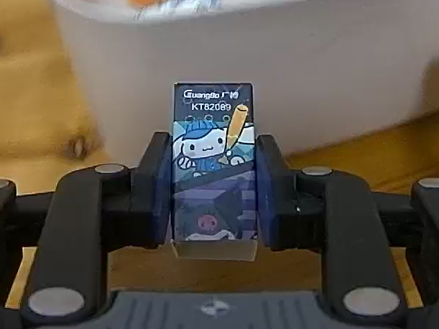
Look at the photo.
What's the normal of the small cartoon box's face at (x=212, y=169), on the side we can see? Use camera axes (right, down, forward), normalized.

x=-0.04, y=-0.44, z=-0.90

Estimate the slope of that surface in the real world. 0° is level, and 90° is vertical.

6°.

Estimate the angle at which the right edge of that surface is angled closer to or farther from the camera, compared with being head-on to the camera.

Closer by 3°.

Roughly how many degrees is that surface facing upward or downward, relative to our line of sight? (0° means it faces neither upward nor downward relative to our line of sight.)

Up by 26°.

